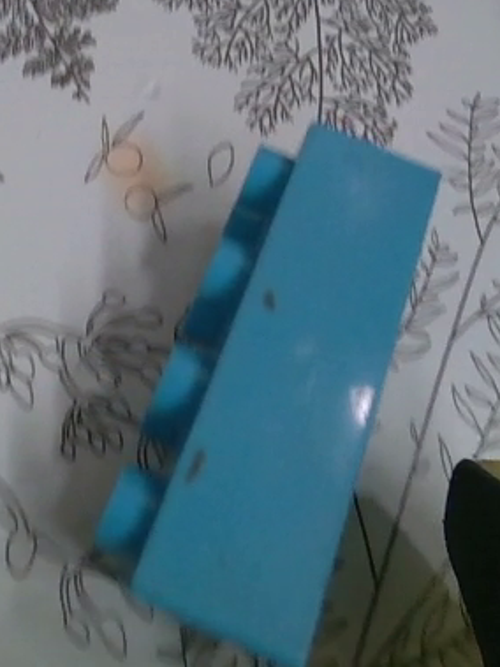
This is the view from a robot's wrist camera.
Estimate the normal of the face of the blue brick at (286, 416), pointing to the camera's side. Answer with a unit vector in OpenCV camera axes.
(0.20, -0.29, -0.93)
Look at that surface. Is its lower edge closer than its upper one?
Yes.
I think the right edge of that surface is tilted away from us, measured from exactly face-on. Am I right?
Yes.
